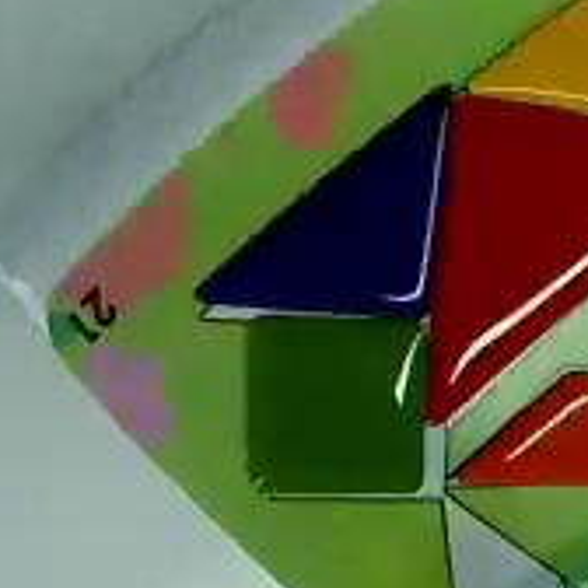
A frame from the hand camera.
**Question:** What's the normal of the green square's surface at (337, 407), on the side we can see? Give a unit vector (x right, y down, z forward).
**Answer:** x=0.00, y=0.06, z=-1.00

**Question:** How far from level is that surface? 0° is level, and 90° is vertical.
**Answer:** 1°

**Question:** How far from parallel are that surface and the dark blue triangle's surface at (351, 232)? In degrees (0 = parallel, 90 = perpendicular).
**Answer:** 1°

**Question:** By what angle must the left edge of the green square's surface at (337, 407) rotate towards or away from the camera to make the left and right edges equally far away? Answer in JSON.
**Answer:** {"turn": "away", "degrees": 4}

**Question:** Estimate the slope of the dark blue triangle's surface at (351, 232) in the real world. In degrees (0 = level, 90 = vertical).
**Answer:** 1°

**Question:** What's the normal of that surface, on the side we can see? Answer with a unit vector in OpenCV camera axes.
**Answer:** x=0.01, y=0.06, z=-1.00

